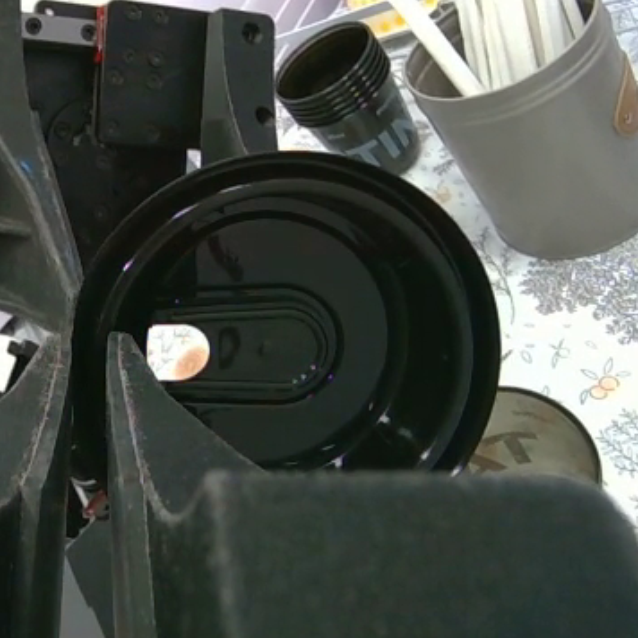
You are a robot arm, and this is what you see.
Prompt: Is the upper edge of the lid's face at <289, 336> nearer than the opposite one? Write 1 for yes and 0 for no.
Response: 1

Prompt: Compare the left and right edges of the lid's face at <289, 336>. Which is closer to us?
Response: Left

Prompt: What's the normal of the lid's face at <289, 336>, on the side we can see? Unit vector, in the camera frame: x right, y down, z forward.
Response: x=0.30, y=0.39, z=-0.87

